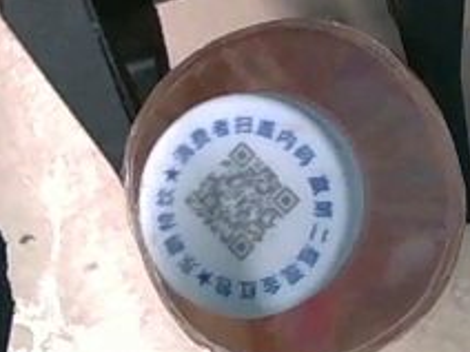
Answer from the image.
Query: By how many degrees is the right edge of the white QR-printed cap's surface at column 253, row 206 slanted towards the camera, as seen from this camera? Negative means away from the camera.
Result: 6
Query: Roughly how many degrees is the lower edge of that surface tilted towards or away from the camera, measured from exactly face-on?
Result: Away from the camera by 11 degrees
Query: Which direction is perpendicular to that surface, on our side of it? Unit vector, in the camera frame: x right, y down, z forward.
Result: x=-0.13, y=0.17, z=-0.98
